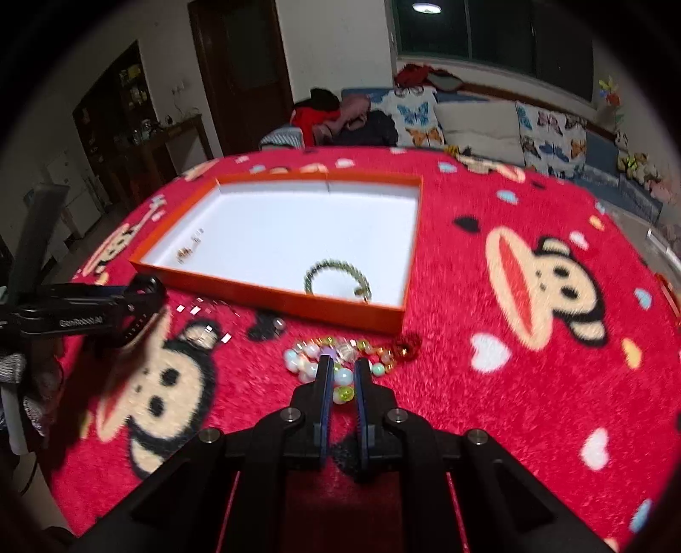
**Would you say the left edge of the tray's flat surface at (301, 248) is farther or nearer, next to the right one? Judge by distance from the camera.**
farther

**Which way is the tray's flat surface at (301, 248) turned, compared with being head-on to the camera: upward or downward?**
upward

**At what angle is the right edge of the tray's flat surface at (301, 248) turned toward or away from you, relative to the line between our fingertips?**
toward me by 6 degrees

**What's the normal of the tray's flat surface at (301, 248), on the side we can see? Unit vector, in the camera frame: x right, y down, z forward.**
x=-0.10, y=-0.69, z=-0.71

